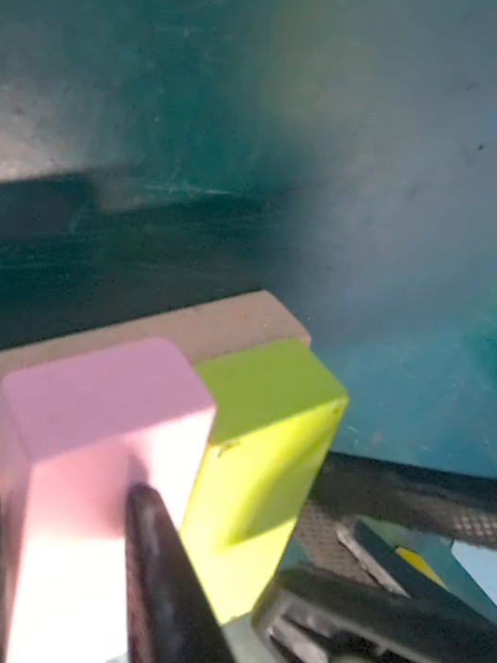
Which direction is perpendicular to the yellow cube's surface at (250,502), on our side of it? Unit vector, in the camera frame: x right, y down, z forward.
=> [0.60, 0.61, -0.51]
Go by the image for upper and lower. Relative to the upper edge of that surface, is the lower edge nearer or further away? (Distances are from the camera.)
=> further away
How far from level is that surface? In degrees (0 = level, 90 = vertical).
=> 2°
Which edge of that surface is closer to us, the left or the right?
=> left
